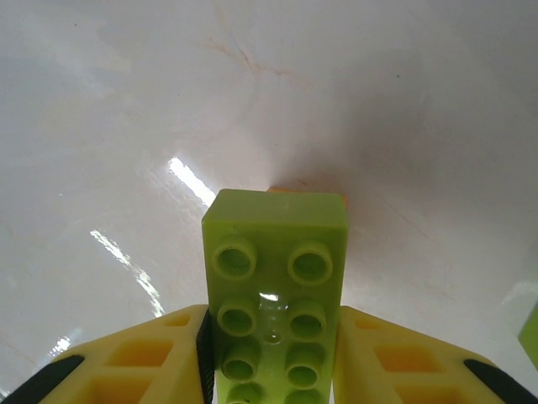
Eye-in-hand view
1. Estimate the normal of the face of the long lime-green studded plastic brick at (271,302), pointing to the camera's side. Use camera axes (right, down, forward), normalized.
x=-0.11, y=0.32, z=-0.94
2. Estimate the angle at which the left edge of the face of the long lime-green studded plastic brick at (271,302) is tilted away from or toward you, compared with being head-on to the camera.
Away by 7°.
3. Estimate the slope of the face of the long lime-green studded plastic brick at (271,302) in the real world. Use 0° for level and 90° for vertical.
10°.
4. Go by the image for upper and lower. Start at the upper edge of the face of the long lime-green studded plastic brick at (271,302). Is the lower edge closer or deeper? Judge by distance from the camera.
Deeper.
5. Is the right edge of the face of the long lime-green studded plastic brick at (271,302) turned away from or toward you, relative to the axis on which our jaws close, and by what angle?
Toward by 6°.
